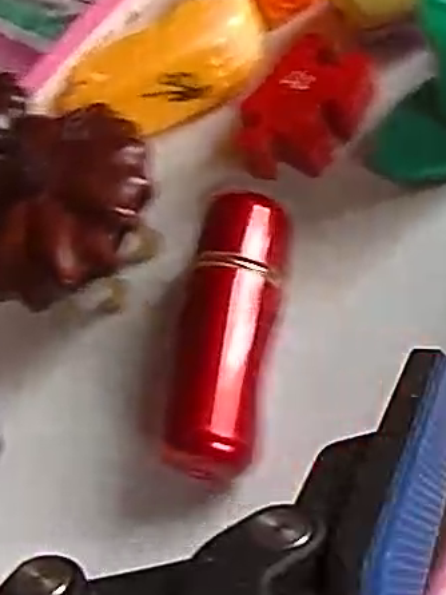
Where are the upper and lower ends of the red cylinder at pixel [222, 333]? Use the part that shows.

[259, 193] and [192, 475]

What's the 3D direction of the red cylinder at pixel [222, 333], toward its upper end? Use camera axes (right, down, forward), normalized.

[0.25, -0.88, 0.40]

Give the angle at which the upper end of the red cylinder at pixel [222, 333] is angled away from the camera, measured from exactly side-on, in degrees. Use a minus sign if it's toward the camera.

22

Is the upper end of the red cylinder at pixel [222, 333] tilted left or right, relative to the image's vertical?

Right.

